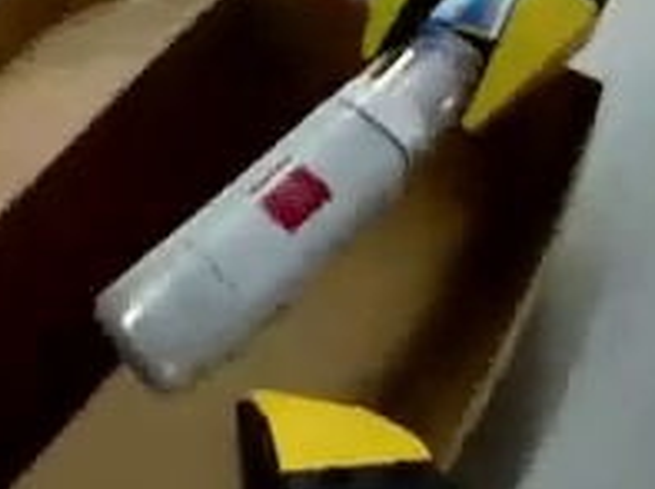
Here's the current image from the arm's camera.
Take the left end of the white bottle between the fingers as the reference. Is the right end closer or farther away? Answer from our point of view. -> farther away
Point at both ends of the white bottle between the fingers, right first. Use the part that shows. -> <462, 36> and <127, 360>
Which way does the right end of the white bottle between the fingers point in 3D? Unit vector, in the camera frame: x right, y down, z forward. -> [0.65, -0.65, 0.38]
